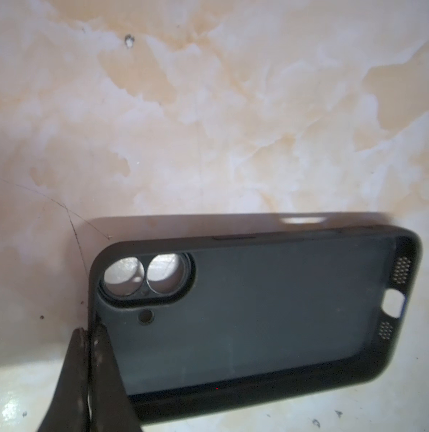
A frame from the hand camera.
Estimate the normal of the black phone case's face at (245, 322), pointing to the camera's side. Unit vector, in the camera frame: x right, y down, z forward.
x=0.57, y=0.25, z=-0.78
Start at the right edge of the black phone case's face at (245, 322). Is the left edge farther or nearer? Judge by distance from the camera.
nearer
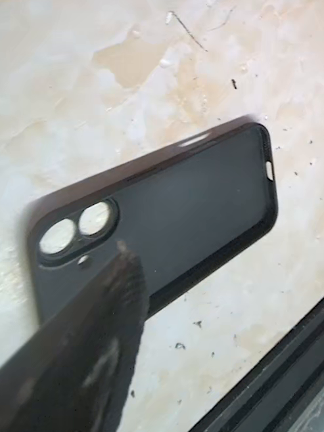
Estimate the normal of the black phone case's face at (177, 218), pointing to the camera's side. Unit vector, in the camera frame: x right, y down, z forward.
x=0.52, y=0.30, z=-0.80
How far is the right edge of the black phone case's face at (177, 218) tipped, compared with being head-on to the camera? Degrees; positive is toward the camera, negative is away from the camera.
-35
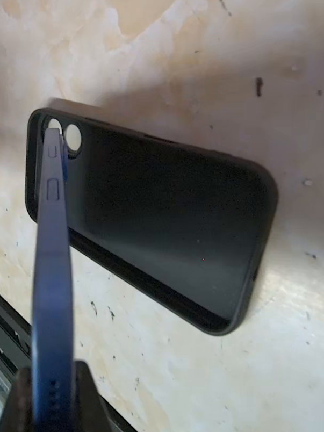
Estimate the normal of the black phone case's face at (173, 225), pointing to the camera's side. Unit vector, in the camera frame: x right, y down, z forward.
x=-0.56, y=0.20, z=-0.80
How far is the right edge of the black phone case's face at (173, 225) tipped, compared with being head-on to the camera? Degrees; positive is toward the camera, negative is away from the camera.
33
